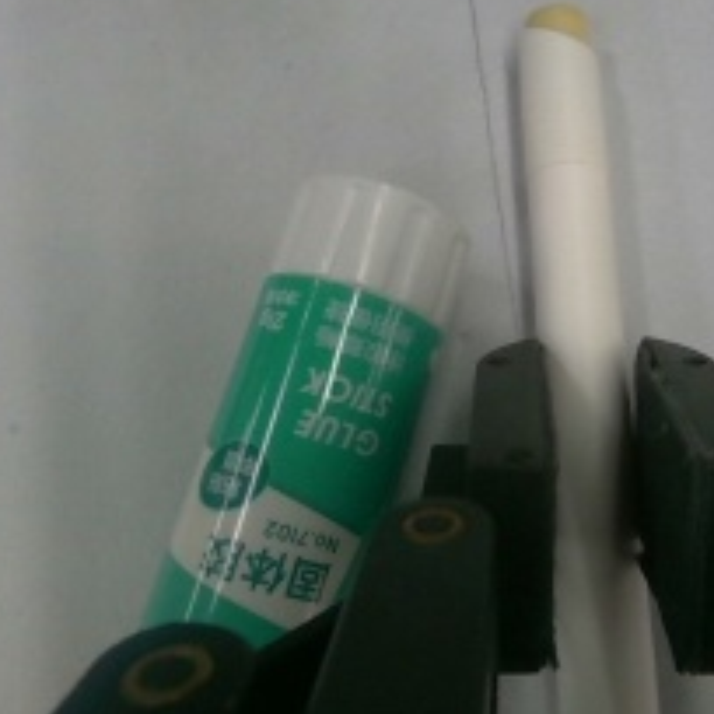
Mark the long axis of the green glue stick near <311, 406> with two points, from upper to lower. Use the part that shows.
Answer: <389, 185> and <227, 645>
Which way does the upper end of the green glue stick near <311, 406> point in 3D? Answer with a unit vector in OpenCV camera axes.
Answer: x=0.31, y=-0.93, z=0.20
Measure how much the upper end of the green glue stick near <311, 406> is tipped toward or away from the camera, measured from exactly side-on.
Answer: away by 8°
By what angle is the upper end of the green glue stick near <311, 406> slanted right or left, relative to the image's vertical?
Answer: right by 19°
